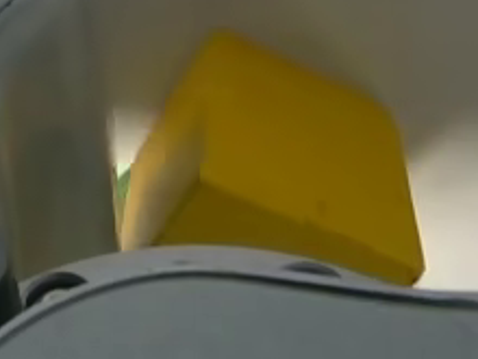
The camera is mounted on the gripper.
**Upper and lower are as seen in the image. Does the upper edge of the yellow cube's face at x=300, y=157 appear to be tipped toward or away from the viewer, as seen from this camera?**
Away from the viewer.

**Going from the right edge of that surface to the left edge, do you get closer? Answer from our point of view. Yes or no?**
Yes.

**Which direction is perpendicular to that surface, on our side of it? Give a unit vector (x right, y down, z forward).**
x=0.51, y=-0.59, z=-0.62

